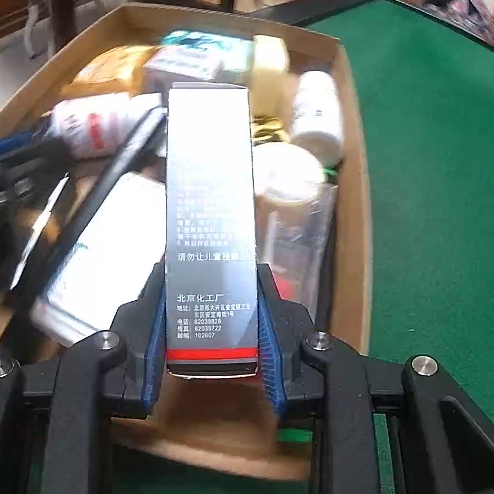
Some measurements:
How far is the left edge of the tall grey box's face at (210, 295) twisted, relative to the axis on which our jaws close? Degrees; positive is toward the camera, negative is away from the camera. 2
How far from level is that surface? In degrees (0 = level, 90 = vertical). 23°
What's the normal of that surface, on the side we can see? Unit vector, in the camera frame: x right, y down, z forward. x=0.15, y=-0.16, z=-0.97
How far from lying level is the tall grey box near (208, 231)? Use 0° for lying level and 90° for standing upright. 26°
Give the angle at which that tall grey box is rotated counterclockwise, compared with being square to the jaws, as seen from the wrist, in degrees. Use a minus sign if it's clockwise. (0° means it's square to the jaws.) 1
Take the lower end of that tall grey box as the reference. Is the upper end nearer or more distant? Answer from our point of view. more distant
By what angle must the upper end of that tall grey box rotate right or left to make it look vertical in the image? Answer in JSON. {"turn": "right", "degrees": 1}
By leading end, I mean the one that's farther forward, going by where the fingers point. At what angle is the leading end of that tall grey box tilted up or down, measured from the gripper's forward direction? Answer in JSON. {"direction": "up", "degrees": 59}
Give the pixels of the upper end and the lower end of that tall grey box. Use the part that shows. (206, 81) and (211, 379)
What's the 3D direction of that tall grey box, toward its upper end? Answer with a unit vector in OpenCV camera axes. x=-0.04, y=-0.99, z=0.10
